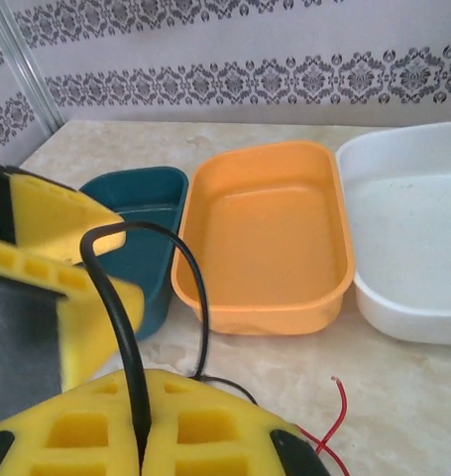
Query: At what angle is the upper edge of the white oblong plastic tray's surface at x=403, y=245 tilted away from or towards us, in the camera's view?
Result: 43 deg away from us
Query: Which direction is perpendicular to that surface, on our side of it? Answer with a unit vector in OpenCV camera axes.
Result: [-0.16, -0.68, -0.71]
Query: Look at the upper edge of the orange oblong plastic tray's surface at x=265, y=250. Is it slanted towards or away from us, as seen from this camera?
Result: away from us
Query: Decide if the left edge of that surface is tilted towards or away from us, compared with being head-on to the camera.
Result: away from us
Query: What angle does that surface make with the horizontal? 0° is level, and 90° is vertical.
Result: 2 deg
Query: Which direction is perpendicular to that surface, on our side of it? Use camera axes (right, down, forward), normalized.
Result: [-0.19, -0.68, -0.71]
